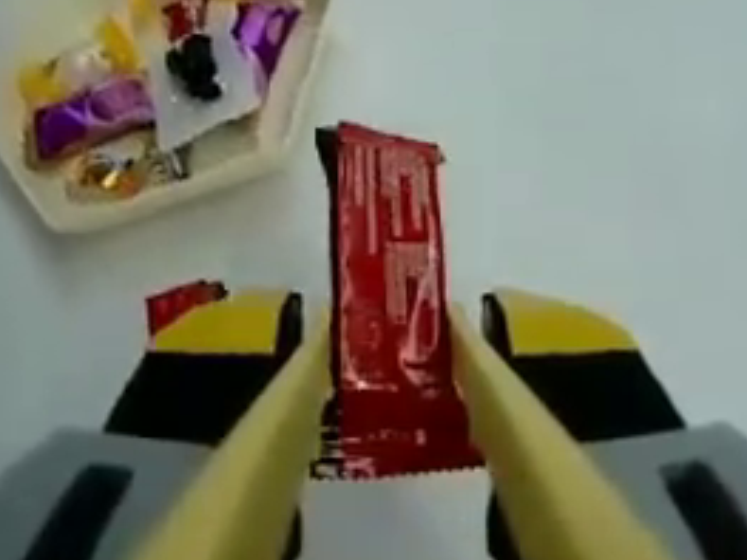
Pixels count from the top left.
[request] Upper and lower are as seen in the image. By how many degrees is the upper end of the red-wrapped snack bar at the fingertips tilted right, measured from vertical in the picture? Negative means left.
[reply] -4
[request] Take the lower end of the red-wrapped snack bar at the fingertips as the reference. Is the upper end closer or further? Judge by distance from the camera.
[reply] Further
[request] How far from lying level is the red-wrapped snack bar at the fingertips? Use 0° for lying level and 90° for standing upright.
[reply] 6 degrees
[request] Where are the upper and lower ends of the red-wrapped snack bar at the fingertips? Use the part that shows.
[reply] x=377, y=123 and x=402, y=475
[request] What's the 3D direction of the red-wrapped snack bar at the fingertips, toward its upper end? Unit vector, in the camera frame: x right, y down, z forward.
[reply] [-0.04, -0.89, 0.46]
